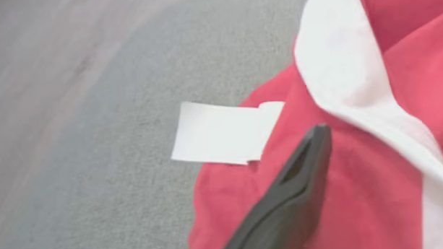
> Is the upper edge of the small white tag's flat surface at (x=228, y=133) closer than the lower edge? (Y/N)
N
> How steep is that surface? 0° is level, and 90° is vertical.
19 degrees
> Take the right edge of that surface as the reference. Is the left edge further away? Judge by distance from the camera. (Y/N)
Y
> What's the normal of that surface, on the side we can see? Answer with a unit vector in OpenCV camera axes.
[-0.54, -0.29, -0.79]
